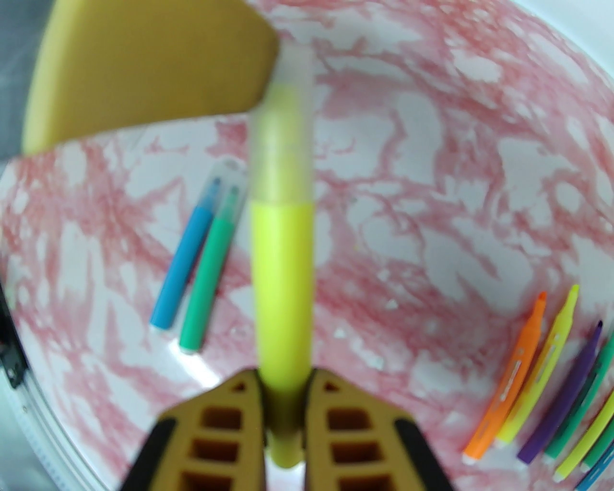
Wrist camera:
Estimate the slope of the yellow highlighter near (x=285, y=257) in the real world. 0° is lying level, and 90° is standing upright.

25°.

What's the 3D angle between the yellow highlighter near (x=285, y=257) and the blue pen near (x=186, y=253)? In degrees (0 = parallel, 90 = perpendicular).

29°.

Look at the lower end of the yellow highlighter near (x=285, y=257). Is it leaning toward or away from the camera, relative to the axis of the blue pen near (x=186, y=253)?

Away.

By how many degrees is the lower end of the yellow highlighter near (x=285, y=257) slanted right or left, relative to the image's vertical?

0°.

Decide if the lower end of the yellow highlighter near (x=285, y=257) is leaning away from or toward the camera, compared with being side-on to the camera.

Away.

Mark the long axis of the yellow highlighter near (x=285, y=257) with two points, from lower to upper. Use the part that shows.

(x=286, y=467) and (x=284, y=42)

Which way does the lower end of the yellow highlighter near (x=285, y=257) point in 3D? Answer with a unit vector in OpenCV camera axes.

x=-0.01, y=0.97, z=0.24

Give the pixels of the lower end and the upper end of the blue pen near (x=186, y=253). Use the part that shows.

(x=160, y=329) and (x=218, y=177)

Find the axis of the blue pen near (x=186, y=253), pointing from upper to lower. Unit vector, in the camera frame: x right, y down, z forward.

x=-0.33, y=0.93, z=-0.15

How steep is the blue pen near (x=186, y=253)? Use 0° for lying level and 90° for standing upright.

0°.

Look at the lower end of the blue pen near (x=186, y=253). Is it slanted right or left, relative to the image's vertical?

Left.

